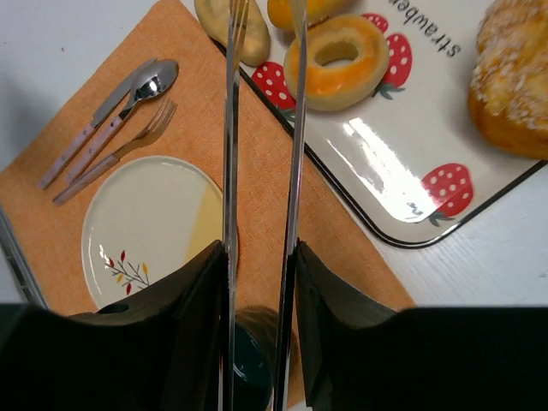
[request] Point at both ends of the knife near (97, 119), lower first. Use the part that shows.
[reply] (41, 188) and (151, 53)
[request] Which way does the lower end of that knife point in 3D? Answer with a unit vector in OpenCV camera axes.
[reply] [-0.69, 0.70, 0.15]
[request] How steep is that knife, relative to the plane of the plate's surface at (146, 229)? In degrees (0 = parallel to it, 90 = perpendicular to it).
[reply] 1 degree
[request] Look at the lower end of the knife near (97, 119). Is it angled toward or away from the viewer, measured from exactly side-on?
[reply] Away
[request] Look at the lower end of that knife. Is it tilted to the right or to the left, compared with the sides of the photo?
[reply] Left
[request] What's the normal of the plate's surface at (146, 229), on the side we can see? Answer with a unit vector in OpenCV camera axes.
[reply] [-0.31, -0.07, -0.95]
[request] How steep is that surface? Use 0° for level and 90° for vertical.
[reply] 1 degree
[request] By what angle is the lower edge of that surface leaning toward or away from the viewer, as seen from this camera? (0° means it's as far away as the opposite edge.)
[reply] Toward by 1 degree
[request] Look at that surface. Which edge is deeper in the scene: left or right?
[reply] Left
